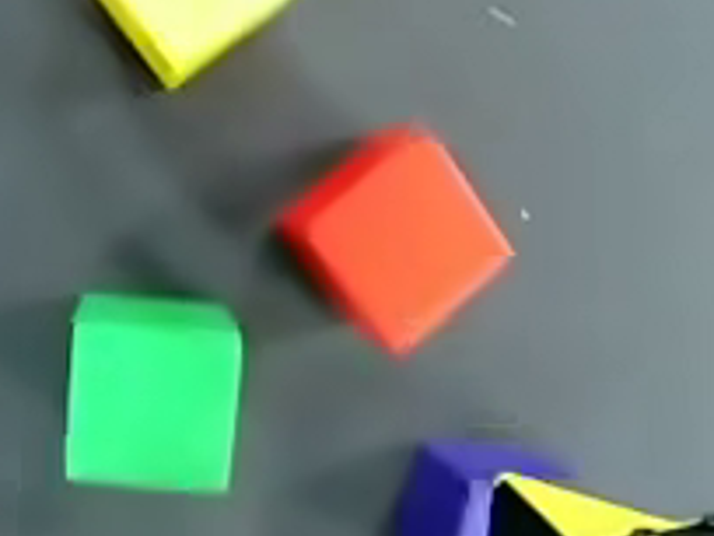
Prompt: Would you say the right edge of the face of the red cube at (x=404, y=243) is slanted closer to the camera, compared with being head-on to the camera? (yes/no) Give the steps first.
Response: Normal (right, down, forward): x=0.29, y=0.10, z=-0.95
Result: no

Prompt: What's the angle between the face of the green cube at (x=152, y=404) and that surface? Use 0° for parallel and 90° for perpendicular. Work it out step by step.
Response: Normal (right, down, forward): x=0.31, y=0.09, z=-0.95
Other normal: x=0.29, y=0.10, z=-0.95
Result: 2 degrees

